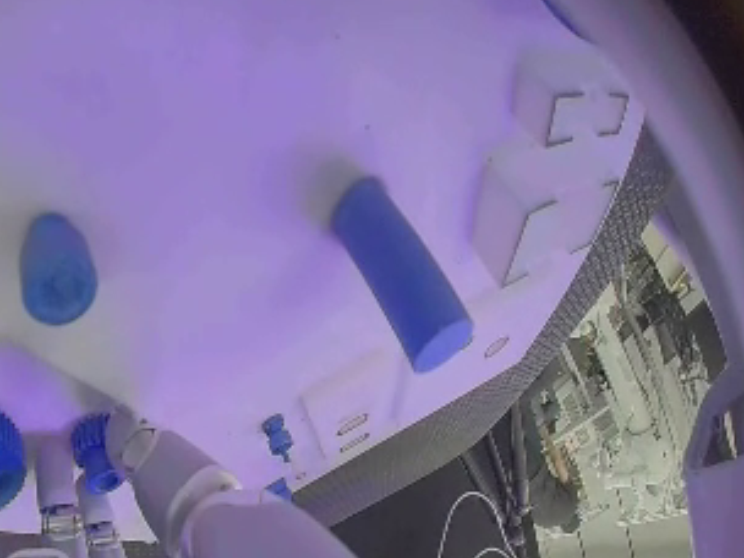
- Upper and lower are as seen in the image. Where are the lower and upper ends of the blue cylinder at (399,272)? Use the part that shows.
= (451,356) and (340,196)
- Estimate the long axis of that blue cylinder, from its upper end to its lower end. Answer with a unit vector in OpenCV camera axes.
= (0.57, 0.69, -0.44)
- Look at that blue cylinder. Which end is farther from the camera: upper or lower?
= the upper end
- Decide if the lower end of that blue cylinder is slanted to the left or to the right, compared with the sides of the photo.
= to the right
